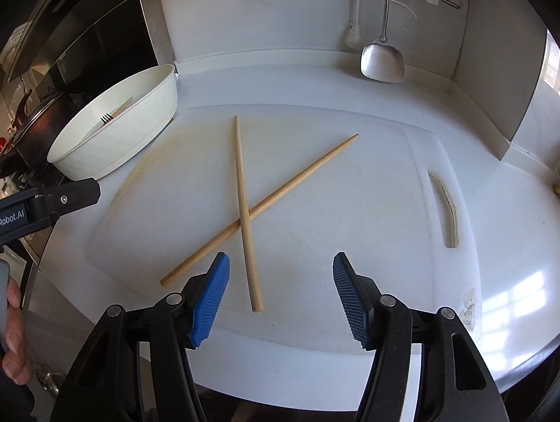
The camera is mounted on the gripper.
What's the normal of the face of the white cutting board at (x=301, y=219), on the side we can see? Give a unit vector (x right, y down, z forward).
(-0.06, -0.56, -0.83)
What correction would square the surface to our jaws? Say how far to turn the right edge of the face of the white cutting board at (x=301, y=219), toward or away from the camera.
Turn it 4 degrees away from the camera
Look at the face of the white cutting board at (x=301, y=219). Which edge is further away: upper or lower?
The upper edge
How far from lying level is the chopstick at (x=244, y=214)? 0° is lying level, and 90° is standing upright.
1 degree
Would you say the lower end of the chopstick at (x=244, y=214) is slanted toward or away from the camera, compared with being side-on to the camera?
Toward the camera
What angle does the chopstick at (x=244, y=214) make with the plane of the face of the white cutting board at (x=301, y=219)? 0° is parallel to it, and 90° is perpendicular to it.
1 degree
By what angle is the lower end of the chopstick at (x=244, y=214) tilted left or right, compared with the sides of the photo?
6 degrees right
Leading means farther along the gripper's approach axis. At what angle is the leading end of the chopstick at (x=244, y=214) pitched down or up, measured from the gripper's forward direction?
39 degrees up
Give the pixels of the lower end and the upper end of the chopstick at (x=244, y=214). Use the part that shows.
(x=257, y=312) and (x=236, y=115)
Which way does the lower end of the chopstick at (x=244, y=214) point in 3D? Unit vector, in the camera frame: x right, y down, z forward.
(0.19, 0.80, -0.57)
